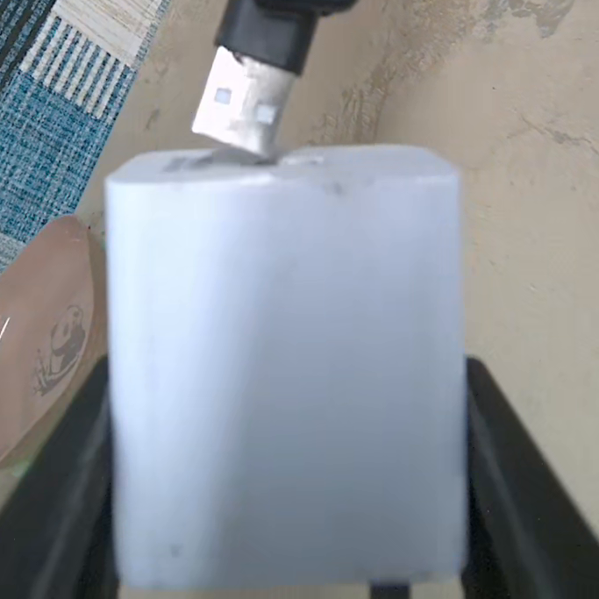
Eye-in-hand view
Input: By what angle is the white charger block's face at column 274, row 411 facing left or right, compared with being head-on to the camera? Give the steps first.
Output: Normal (right, down, forward): (0.10, 0.32, -0.94)
Result: 4 deg right
